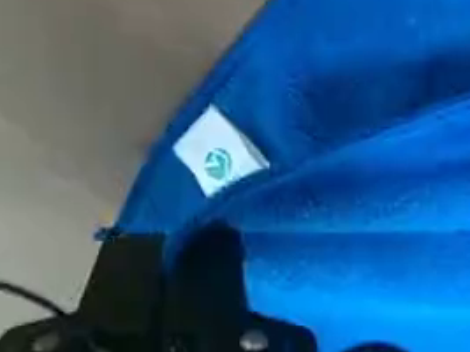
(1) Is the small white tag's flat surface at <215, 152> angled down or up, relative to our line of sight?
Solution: Down.
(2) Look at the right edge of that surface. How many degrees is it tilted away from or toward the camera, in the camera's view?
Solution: 8° toward.
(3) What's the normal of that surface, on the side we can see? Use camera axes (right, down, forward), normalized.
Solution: (-0.10, 0.55, -0.83)
